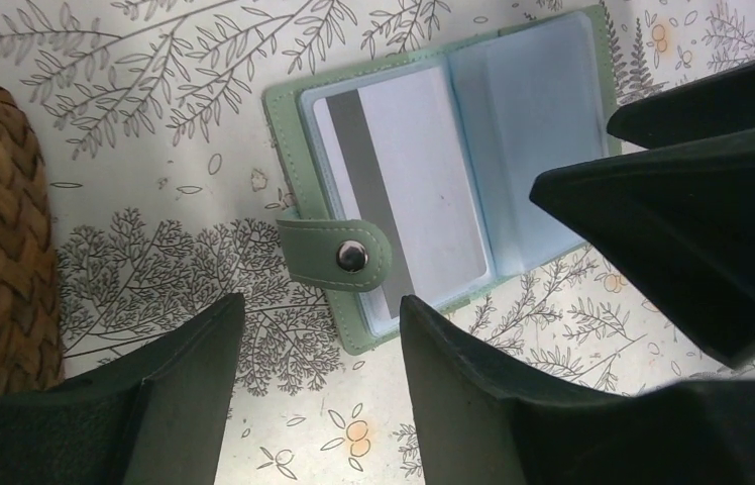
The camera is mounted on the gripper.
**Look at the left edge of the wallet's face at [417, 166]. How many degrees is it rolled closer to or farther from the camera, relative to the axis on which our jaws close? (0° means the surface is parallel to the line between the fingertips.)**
16 degrees closer to the camera

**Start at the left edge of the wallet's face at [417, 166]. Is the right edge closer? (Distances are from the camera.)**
nope

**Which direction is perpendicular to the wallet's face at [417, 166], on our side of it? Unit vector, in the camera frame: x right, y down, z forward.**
(0.38, 0.06, -0.92)

